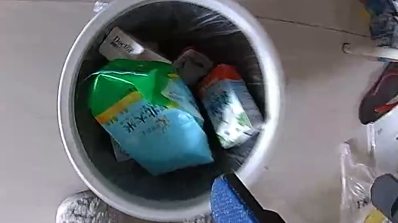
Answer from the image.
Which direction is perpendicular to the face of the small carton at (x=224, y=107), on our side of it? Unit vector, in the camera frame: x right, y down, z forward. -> [-0.64, 0.02, -0.77]
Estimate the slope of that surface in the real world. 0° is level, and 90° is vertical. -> 60°
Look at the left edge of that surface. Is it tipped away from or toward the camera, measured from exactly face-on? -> away from the camera
